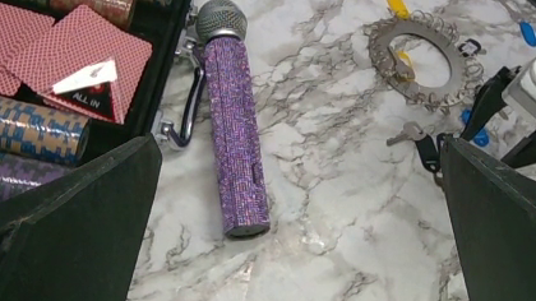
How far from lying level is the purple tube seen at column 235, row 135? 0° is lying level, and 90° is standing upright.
2 degrees
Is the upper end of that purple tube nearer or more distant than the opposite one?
more distant
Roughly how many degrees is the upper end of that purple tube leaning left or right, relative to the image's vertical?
8 degrees left
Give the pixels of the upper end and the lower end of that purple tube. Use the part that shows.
column 221, row 36 and column 249, row 236
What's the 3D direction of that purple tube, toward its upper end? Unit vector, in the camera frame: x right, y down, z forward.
[-0.16, -0.88, 0.44]
